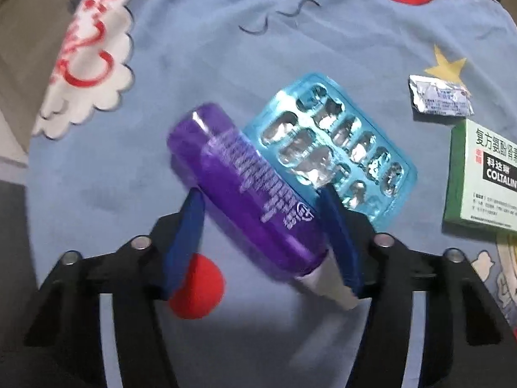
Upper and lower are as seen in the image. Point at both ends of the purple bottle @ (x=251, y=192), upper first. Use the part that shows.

(x=188, y=114) and (x=318, y=265)

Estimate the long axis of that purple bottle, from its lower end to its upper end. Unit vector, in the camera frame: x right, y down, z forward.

x=-0.65, y=-0.76, z=-0.06

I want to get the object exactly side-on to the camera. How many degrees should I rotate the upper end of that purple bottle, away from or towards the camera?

turn it 2 degrees away from the camera

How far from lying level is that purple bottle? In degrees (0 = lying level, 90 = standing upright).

3 degrees

